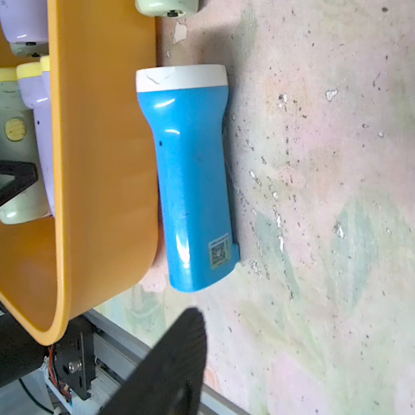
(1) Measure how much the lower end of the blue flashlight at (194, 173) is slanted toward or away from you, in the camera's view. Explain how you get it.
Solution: Ends: lower (208, 288); upper (181, 65)
Axis, upper to lower (right, down, forward): x=0.15, y=0.92, z=0.36
Result: away by 18 deg
